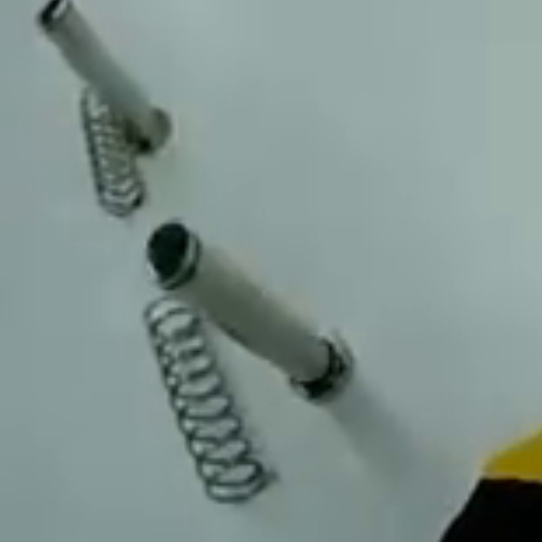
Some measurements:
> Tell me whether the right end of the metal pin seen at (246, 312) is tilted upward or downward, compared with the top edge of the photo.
Down.
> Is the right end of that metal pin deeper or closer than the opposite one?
Deeper.
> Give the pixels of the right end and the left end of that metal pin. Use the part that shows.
(346, 382) and (152, 235)
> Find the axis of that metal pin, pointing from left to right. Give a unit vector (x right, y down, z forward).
x=0.53, y=0.43, z=0.73
